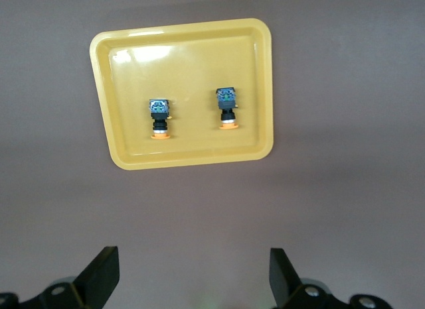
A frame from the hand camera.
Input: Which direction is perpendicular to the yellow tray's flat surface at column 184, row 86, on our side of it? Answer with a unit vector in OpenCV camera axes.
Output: (0.00, 0.27, -0.96)
